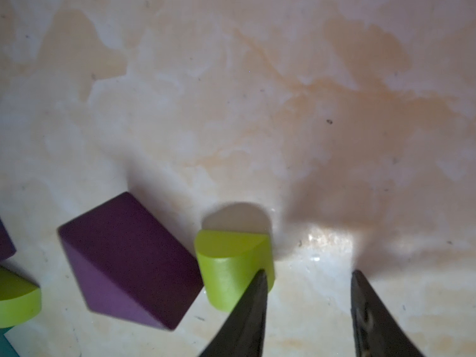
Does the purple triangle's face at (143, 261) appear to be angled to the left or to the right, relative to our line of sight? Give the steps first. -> Normal (right, down, forward): [0.55, -0.52, -0.65]
Result: Right
